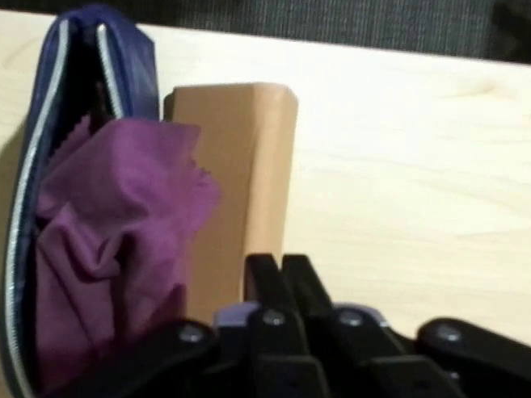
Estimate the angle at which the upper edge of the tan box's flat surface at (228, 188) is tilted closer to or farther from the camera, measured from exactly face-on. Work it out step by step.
Normal (right, down, forward): [-0.59, -0.01, -0.81]
Result: 2° farther from the camera.
